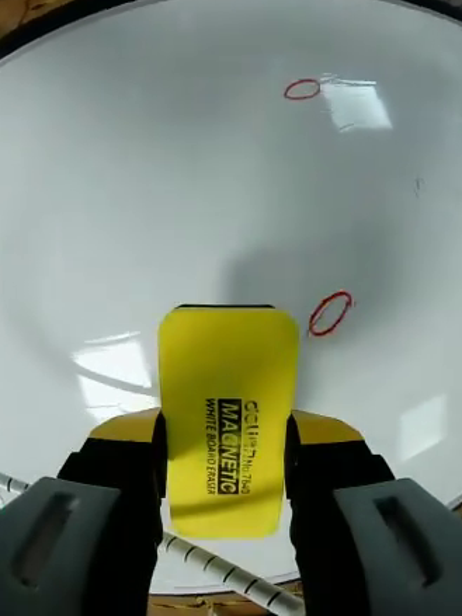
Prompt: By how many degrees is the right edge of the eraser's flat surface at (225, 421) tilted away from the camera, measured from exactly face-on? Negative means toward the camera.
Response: -1

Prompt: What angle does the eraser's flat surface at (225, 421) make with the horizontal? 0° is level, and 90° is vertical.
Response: 4 deg

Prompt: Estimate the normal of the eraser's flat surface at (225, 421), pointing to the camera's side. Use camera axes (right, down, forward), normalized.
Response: (0.00, 0.02, -1.00)

